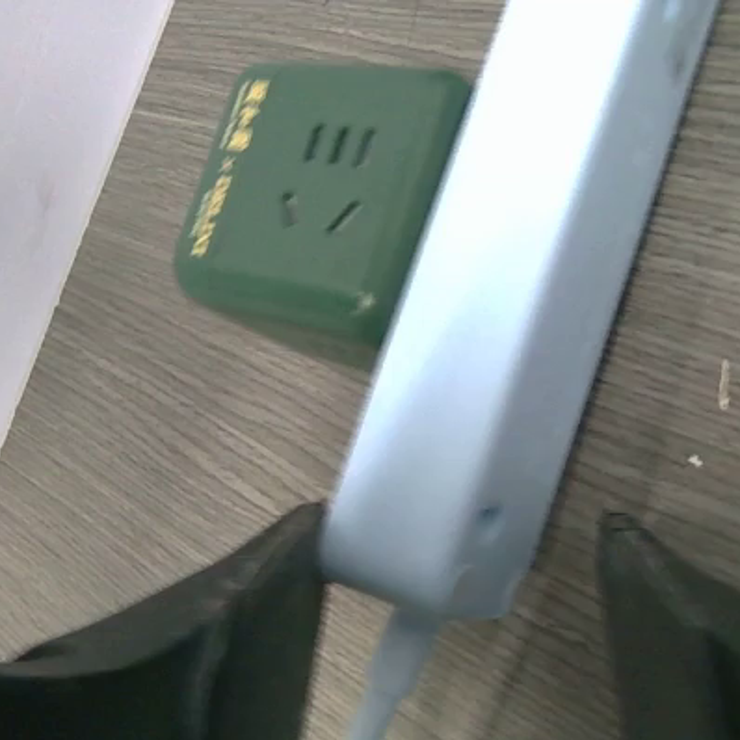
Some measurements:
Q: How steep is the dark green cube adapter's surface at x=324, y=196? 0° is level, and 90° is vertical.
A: 2°
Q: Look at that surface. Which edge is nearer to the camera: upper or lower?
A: lower
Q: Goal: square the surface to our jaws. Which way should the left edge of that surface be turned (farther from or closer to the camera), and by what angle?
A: turn it closer to the camera by 27°
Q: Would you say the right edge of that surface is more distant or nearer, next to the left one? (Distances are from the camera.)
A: nearer
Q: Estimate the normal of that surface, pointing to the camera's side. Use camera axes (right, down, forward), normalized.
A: x=-0.57, y=-0.26, z=-0.78
